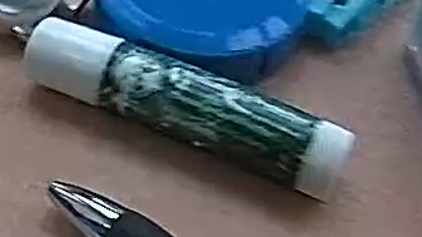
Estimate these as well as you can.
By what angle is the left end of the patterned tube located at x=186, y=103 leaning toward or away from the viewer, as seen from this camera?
away by 11°
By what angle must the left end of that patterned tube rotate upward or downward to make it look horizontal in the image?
turn it down by 24°
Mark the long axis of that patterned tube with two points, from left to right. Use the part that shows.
x=29, y=37 and x=339, y=177
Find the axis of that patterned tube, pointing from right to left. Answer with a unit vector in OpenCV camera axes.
x=-0.90, y=-0.41, z=0.15
